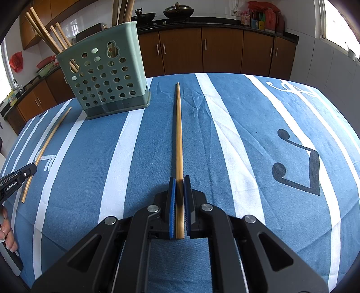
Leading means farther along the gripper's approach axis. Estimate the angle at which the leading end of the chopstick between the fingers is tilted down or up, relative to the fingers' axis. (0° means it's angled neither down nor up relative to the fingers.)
34° up
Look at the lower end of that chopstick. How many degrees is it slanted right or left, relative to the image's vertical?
1° right
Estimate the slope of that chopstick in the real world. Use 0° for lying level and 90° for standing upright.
1°
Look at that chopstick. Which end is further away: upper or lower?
the upper end
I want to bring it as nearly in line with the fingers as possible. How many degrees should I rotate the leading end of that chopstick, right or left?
turn it 1° right
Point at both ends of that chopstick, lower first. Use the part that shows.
(180, 238) and (178, 82)
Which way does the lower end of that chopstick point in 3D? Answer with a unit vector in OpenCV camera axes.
[0.01, 0.75, -0.66]
